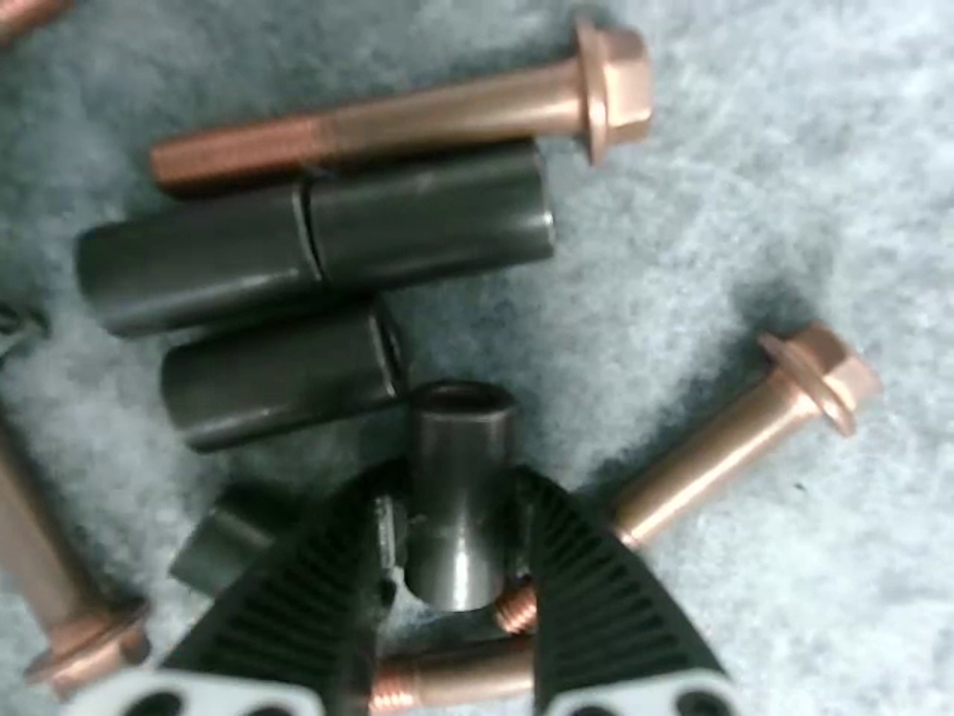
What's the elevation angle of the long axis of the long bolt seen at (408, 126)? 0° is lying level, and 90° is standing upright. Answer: 5 deg
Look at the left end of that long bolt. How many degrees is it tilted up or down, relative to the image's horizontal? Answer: down by 9 deg
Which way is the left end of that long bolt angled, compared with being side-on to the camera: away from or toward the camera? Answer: away
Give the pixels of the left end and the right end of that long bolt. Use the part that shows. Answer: (151, 167) and (652, 85)
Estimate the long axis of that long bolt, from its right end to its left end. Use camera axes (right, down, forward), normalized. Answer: (-0.98, 0.12, 0.15)
